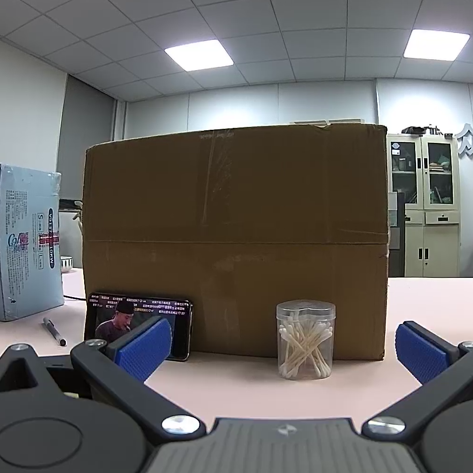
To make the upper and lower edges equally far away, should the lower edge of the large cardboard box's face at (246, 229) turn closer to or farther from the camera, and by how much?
0 degrees.
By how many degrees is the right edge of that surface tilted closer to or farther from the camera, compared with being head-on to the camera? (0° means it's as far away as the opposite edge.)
Closer by 15 degrees.
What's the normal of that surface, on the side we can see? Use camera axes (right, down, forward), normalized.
x=-0.28, y=0.02, z=-0.96
